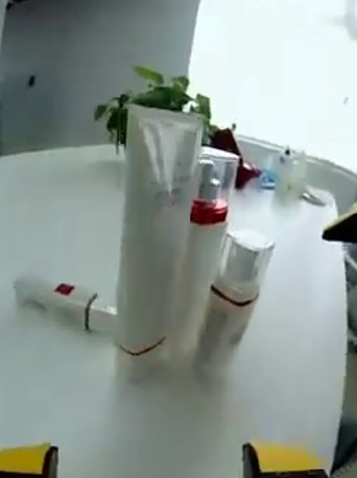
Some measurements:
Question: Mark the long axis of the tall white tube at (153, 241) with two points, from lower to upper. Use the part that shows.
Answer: (139, 376) and (168, 109)

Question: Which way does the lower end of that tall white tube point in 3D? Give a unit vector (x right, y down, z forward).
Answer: x=-0.14, y=0.92, z=0.36

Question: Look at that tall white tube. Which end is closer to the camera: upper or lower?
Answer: The upper end

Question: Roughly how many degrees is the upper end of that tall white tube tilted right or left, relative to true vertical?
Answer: Left by 2°

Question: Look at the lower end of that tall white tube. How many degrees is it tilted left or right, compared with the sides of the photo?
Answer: Left by 6°

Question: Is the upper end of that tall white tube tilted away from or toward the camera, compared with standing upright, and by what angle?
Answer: Away from the camera by 1°

